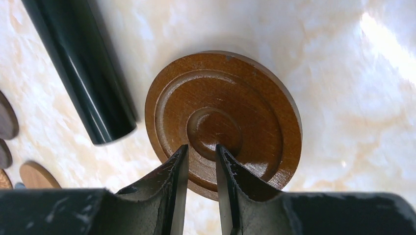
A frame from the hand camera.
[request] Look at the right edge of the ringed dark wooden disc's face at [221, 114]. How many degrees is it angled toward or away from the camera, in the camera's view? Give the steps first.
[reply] Normal (right, down, forward): (-0.44, 0.36, -0.82)
Result: Toward by 24°.
